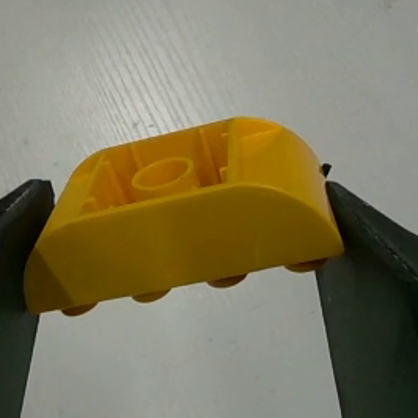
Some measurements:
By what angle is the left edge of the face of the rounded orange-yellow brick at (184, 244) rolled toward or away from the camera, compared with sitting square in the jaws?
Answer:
away by 4°
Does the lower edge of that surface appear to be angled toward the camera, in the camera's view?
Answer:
no
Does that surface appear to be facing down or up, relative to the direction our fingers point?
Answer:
up
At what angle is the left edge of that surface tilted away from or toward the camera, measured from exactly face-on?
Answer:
away by 5°
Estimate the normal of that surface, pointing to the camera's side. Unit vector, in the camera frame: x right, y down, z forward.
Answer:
x=-0.03, y=0.47, z=-0.88
